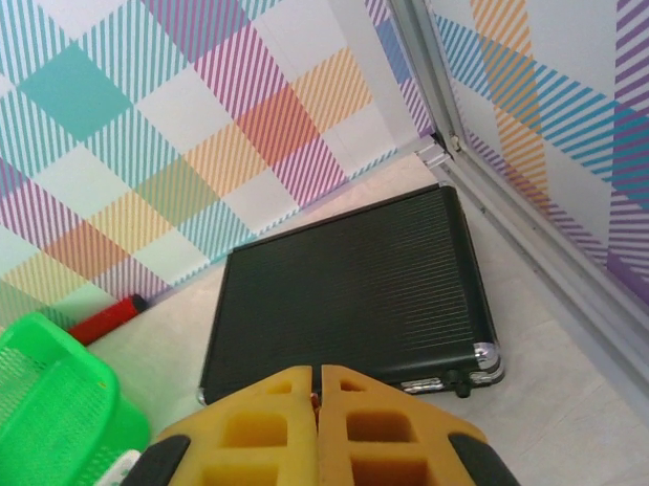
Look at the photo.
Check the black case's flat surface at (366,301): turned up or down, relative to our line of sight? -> up
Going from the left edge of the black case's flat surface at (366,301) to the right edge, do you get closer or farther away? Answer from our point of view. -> closer
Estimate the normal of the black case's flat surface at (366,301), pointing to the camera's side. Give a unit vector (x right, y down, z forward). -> (-0.45, -0.57, -0.68)
